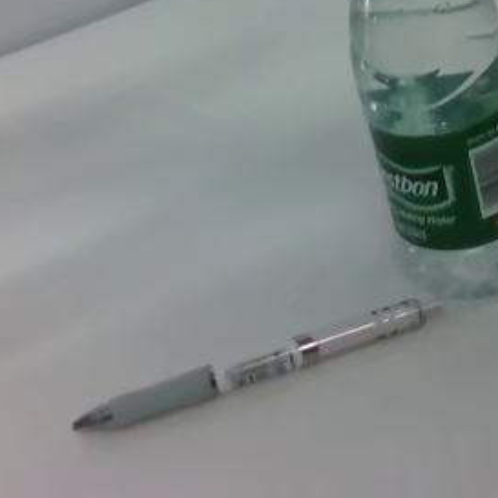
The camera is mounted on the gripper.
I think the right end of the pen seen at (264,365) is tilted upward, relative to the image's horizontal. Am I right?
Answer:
Yep.
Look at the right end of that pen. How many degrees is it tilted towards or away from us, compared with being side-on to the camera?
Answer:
3 degrees towards.
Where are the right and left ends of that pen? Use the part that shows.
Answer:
(441,305) and (74,429)
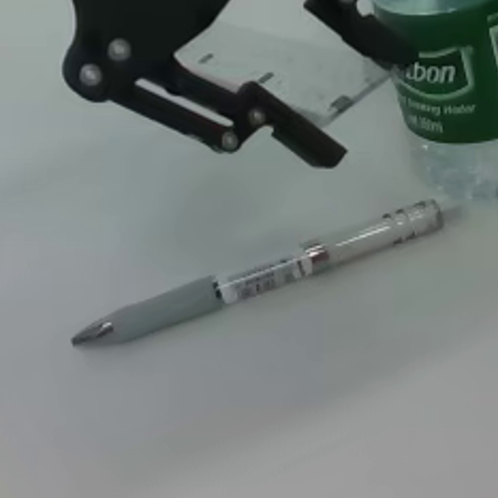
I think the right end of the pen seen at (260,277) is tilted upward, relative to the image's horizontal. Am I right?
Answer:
Yep.
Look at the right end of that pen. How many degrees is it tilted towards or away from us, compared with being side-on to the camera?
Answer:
1 degree towards.
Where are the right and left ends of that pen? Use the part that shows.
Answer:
(443,213) and (74,344)
